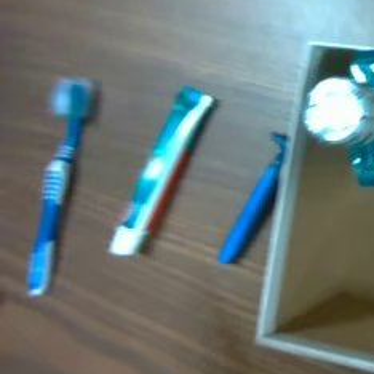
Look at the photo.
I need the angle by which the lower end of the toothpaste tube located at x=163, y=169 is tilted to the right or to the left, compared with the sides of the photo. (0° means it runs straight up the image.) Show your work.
Ends: lower x=124, y=256; upper x=198, y=90
Result: 24° to the left
